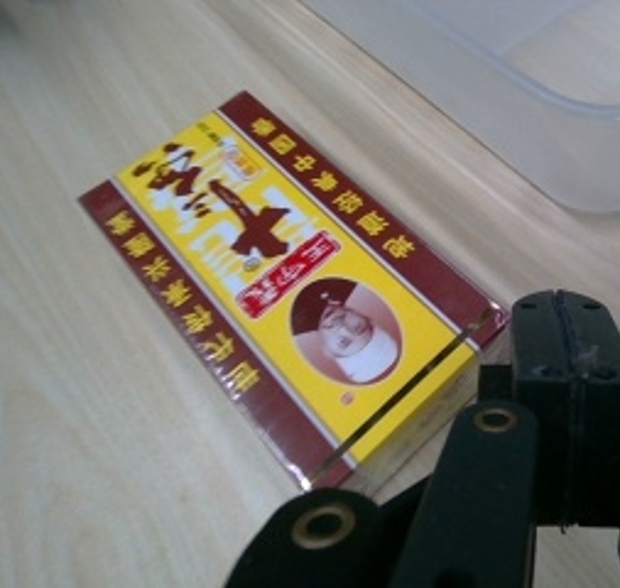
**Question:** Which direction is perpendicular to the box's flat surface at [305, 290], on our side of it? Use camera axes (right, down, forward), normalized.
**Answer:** [-0.38, -0.46, -0.80]

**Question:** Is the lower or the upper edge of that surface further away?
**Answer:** The upper edge.

